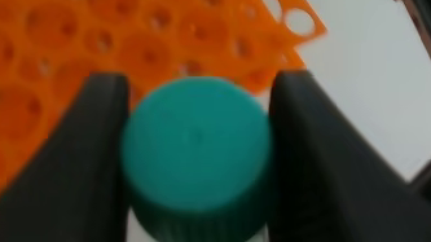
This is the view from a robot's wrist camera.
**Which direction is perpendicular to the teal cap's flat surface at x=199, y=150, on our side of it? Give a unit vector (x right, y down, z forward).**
x=0.08, y=-0.50, z=-0.86

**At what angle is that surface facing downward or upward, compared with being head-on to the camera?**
28 degrees up.

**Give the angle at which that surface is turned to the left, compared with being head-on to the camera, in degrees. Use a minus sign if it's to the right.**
-4

